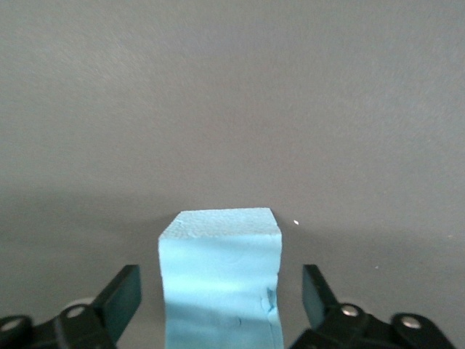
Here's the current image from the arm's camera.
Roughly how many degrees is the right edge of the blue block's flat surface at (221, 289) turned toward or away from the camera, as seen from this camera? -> 3 degrees toward
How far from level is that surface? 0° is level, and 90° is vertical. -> 1 degree
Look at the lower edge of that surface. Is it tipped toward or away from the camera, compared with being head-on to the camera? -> away
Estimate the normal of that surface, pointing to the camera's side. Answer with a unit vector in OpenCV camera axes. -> (-0.01, 0.07, -1.00)
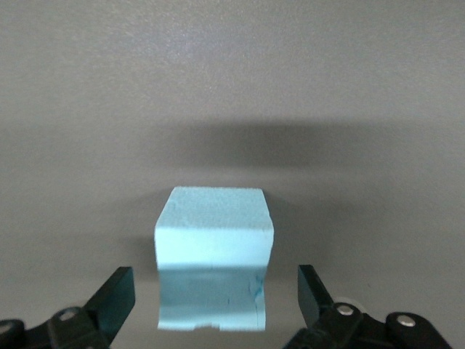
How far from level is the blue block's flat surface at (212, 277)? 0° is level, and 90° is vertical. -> 2 degrees
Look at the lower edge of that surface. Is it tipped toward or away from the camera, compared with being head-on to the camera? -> away
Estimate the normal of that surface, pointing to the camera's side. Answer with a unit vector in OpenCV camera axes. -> (-0.01, 0.24, -0.97)
